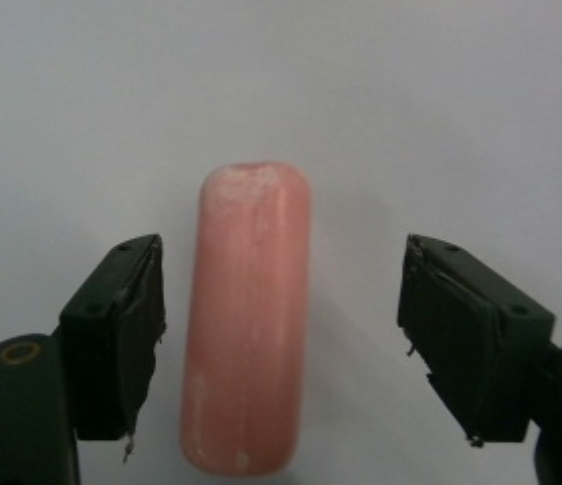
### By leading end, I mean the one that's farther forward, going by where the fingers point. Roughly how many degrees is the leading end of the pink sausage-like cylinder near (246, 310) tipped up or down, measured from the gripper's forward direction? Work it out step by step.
Ends: upper (259, 161); lower (233, 475)
Axis, lower to upper (right, down, forward): (0.07, -0.98, 0.18)
Fingers: (-0.08, -0.31, 0.95)
Result: 62 degrees up.

